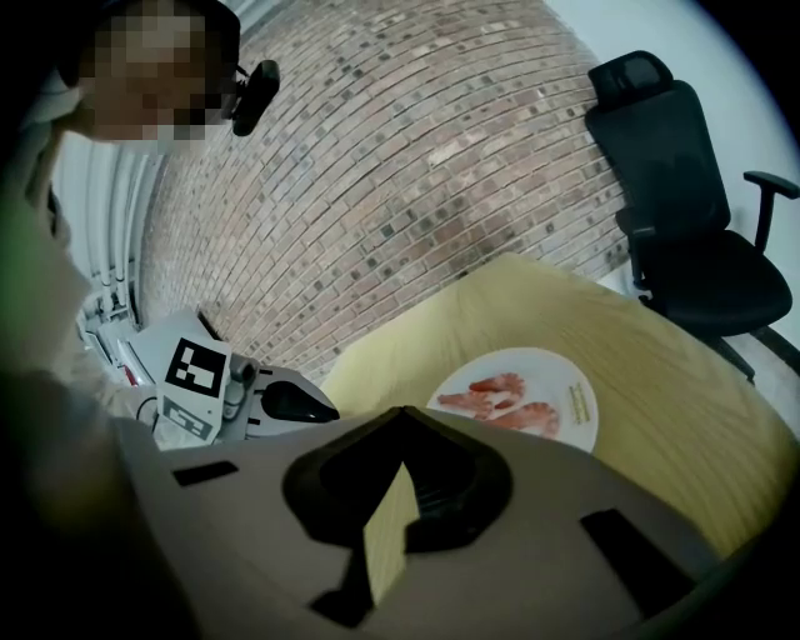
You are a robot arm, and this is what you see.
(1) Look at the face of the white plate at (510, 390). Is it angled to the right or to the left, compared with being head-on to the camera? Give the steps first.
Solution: Normal (right, down, forward): [-0.59, -0.73, -0.34]
Result: left
